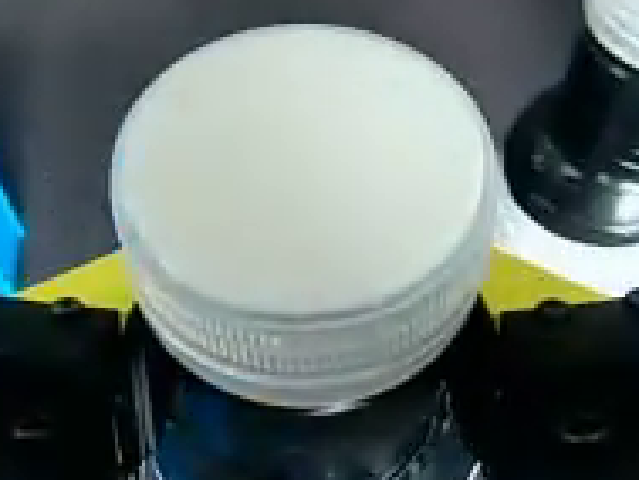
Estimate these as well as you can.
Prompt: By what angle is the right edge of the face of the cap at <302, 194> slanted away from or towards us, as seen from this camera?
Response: Towards us by 2 degrees

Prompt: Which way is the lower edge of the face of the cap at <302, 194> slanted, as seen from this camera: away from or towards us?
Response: Towards us

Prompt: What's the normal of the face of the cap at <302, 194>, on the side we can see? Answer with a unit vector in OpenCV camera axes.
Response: x=-0.01, y=-0.36, z=-0.93

